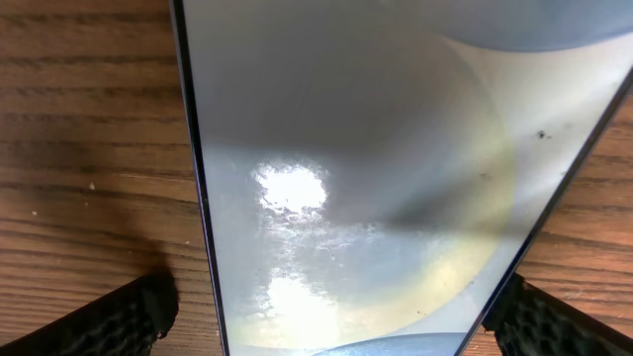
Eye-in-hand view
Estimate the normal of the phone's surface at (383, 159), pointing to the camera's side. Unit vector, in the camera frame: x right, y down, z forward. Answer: x=-0.01, y=0.55, z=-0.84
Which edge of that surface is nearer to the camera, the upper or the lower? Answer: The upper edge.
